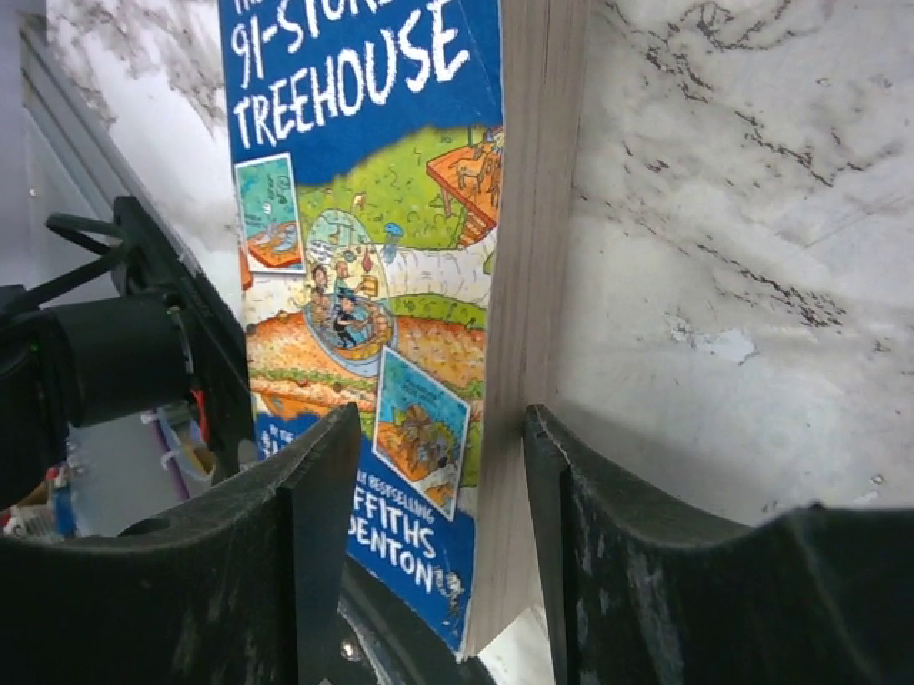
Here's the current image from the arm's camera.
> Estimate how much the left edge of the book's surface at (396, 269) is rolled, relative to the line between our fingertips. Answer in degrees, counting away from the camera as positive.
44
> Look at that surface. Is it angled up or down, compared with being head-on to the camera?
Down
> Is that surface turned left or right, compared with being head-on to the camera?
Left
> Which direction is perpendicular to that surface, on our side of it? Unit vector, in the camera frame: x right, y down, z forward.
x=-0.71, y=0.21, z=-0.67
